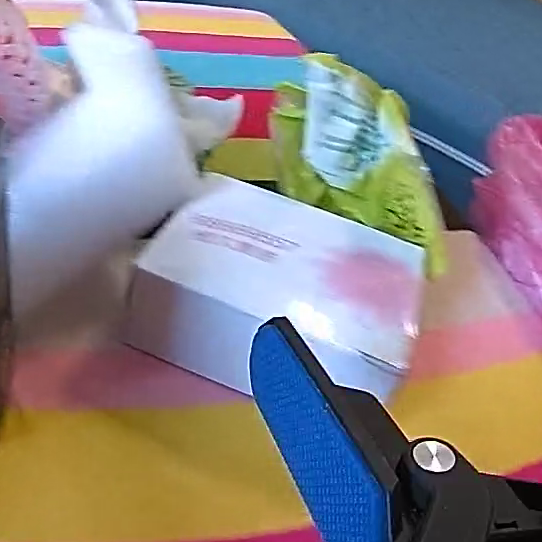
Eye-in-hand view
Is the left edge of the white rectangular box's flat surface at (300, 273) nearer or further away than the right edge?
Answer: nearer
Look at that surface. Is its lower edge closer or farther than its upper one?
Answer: closer
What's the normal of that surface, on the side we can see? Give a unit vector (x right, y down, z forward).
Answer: (0.24, -0.74, -0.63)
